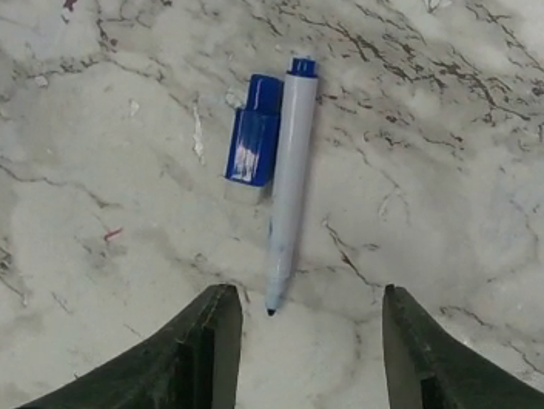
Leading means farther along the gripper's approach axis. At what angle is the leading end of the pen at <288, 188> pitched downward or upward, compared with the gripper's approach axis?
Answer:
up by 65°
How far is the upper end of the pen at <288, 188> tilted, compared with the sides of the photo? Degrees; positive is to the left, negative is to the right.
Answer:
-6
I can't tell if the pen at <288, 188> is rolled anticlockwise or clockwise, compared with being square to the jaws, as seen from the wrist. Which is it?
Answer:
clockwise
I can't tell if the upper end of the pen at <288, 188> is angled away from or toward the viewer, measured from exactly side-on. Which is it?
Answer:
toward
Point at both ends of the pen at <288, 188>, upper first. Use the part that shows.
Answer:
<302, 58> and <275, 316>
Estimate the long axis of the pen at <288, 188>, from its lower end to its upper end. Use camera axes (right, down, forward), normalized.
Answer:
x=0.09, y=-0.91, z=-0.40
